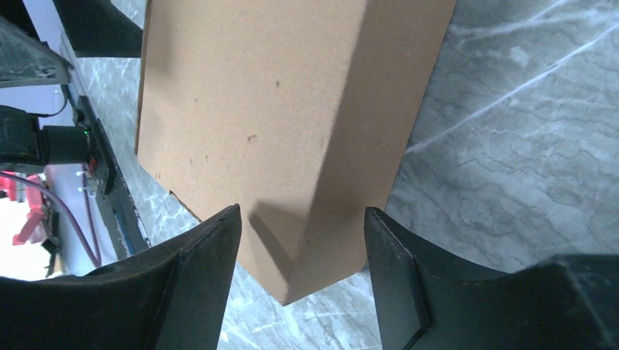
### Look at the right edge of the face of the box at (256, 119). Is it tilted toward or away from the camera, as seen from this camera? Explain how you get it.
Normal (right, down, forward): x=-0.67, y=0.06, z=-0.74
Result: toward the camera

